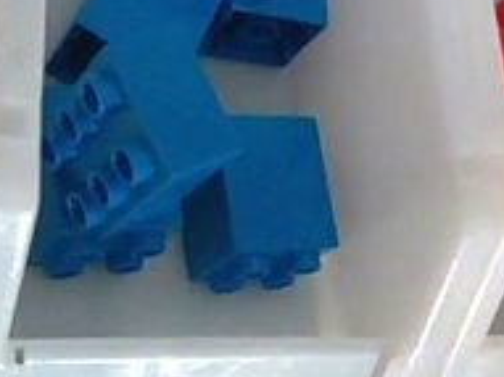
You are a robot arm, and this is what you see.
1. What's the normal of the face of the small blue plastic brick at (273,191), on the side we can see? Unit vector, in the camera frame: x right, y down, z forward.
(0.40, -0.32, -0.86)
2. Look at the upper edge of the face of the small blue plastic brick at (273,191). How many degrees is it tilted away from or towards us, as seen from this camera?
Away from us by 20 degrees.
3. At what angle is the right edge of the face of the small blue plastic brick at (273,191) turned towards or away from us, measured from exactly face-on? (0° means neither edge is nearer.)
Away from us by 26 degrees.
